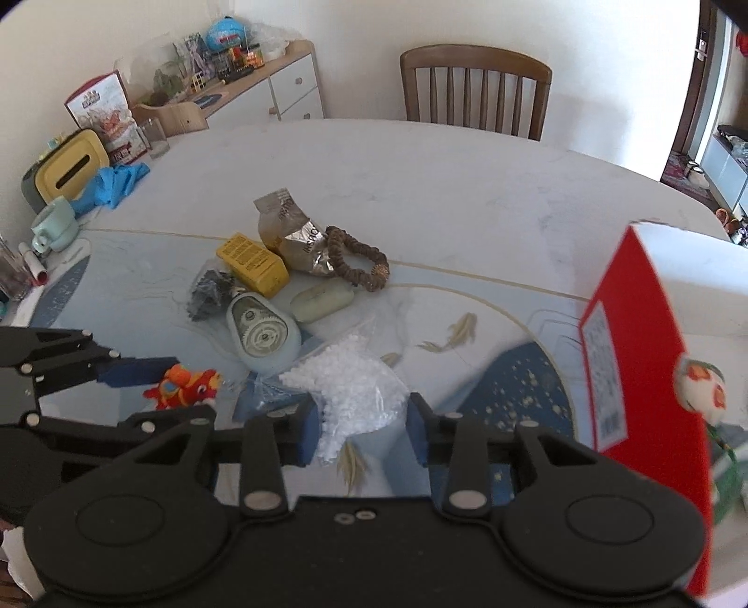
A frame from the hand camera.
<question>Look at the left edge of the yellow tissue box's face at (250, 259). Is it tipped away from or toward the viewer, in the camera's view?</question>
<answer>Away.</answer>
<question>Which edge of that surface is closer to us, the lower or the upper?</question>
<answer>Lower.</answer>
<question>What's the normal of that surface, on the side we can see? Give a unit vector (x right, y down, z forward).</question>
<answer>x=-0.11, y=-0.59, z=-0.80</answer>
